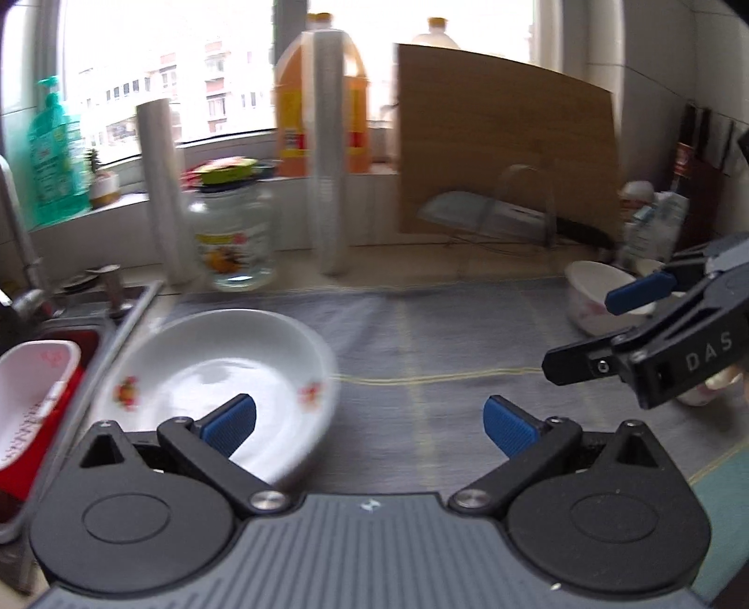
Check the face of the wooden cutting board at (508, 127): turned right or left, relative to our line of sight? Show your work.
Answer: Normal (right, down, forward): x=0.11, y=0.24, z=-0.97
Result: right
